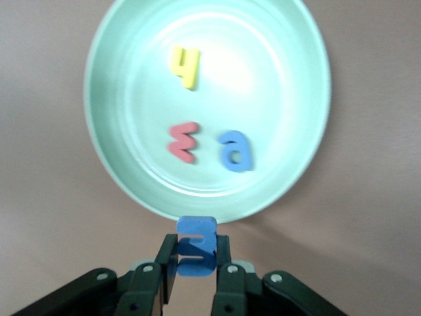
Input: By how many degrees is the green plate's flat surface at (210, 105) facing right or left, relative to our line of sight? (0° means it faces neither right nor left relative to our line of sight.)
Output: 19° left
